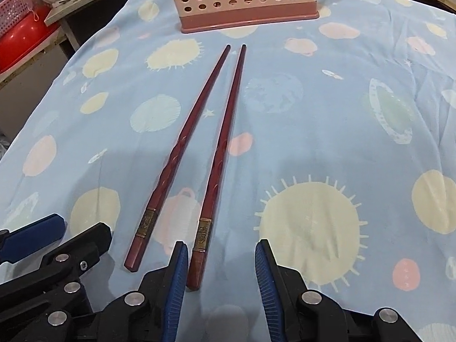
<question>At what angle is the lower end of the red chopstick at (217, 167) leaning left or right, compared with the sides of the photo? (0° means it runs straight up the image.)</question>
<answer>left by 12°</answer>
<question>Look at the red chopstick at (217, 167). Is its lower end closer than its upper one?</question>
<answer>yes</answer>
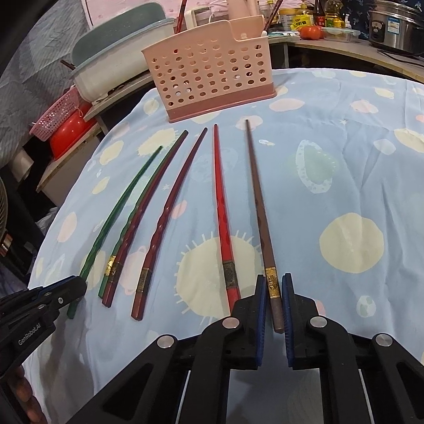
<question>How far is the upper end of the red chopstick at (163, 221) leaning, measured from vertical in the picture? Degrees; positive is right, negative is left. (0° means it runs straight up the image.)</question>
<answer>20</answer>
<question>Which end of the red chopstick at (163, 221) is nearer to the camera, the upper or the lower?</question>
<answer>the lower end</answer>
